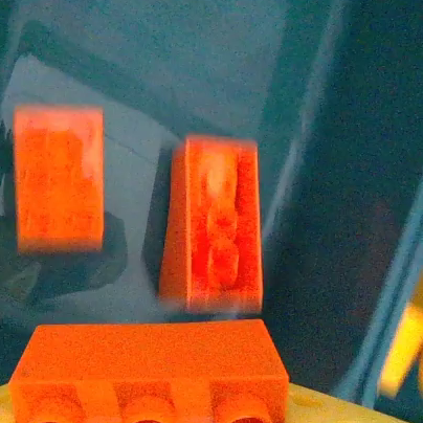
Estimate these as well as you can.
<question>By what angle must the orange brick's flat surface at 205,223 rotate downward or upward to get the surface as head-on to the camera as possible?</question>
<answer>turn it downward by 9°</answer>
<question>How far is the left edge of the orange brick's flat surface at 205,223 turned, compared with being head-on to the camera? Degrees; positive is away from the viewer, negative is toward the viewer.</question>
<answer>-23</answer>
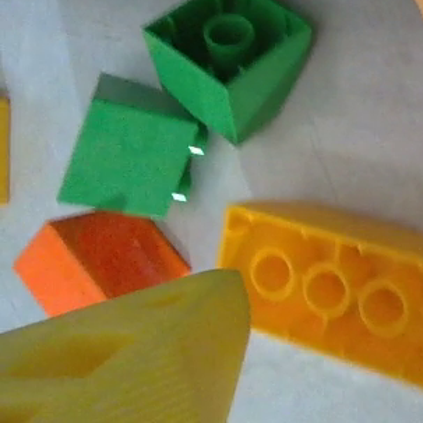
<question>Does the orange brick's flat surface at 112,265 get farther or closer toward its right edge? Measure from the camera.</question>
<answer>farther</answer>
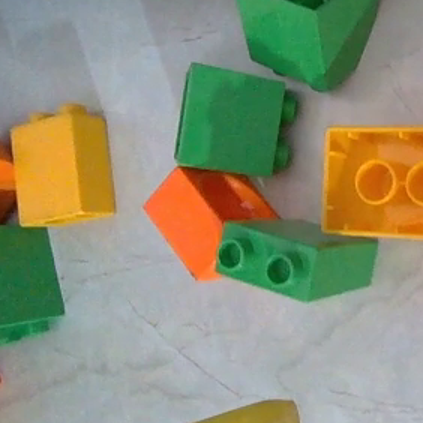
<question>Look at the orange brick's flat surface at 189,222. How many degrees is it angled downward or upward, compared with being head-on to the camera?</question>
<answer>downward by 2°</answer>
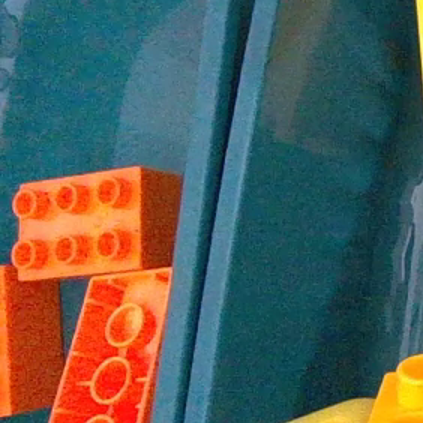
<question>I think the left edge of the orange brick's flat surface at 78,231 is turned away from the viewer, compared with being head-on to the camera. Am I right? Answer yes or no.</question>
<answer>yes</answer>
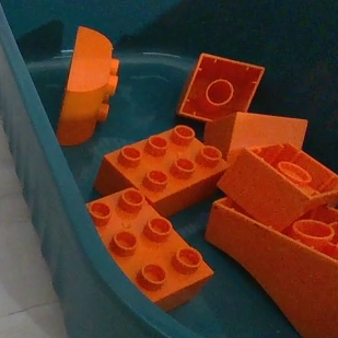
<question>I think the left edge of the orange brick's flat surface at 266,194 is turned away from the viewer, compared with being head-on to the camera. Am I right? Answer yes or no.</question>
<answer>yes</answer>
